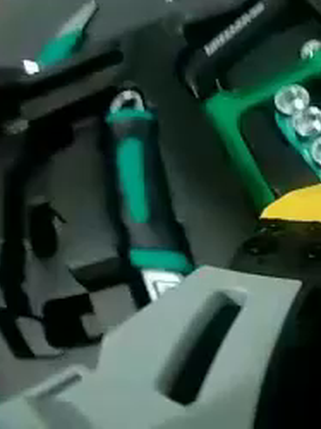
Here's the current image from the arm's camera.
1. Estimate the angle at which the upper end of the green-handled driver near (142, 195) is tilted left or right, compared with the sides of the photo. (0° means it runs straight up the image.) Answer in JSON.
{"direction": "left", "degrees": 12}
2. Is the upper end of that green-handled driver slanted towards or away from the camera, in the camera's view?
away
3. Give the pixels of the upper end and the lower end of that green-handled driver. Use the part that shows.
(127, 90) and (172, 297)
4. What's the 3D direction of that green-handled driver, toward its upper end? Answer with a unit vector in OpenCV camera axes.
(-0.17, -0.83, 0.53)
